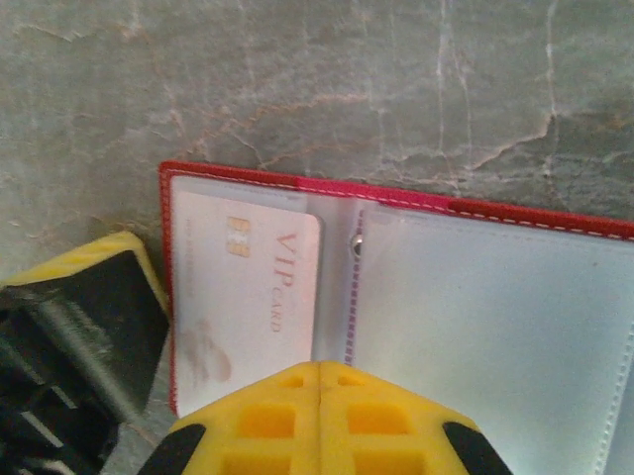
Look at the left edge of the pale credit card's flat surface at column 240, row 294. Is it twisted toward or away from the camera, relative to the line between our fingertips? away from the camera
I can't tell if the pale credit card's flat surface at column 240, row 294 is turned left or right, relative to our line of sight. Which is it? left
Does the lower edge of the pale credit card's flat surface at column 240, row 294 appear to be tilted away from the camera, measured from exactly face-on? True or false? true
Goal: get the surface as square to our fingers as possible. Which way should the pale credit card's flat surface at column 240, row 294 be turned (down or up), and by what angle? turn it down by 16 degrees
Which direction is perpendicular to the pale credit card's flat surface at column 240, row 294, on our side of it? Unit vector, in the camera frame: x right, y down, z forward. (-0.53, 0.16, -0.83)
